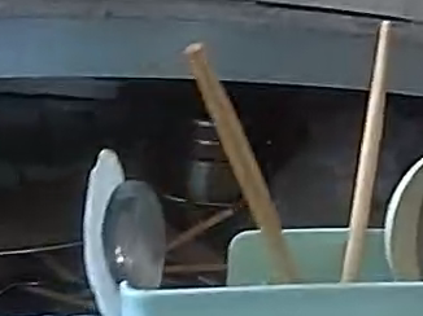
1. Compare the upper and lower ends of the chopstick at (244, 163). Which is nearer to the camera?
Upper.
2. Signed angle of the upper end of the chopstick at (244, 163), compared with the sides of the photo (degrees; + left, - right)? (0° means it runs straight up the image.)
23
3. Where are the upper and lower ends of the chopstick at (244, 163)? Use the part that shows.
(191, 45) and (294, 283)
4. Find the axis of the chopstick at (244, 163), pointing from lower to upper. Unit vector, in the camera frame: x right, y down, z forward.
(-0.37, -0.83, -0.43)
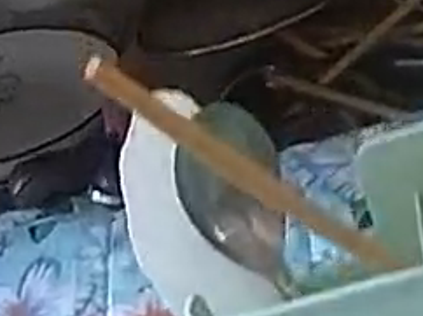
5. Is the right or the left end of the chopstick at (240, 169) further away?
Right.
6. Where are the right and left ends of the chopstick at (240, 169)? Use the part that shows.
(400, 268) and (86, 62)
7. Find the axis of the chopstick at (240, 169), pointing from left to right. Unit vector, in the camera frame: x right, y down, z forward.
(0.74, 0.46, 0.50)
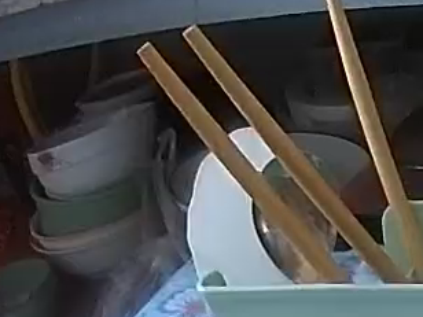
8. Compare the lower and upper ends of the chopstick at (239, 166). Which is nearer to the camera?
Upper.
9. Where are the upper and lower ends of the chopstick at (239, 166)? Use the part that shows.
(141, 45) and (343, 285)
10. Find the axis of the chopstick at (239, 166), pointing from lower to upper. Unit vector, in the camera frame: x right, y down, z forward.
(-0.65, -0.71, -0.26)
